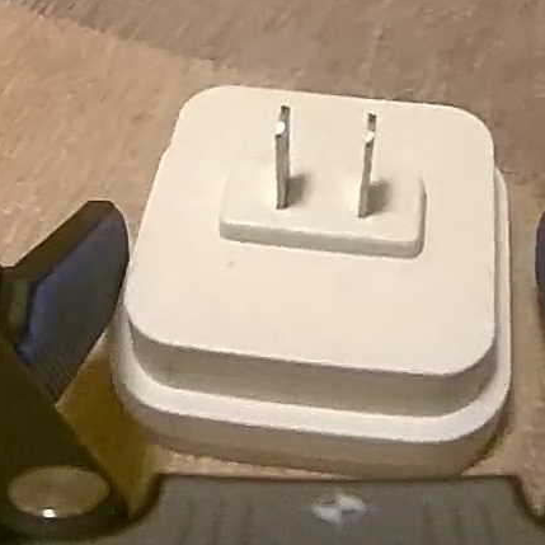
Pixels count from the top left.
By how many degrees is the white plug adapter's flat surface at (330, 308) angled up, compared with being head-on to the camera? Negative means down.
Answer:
29
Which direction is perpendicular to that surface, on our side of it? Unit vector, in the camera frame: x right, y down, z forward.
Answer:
x=-0.04, y=-0.52, z=-0.85
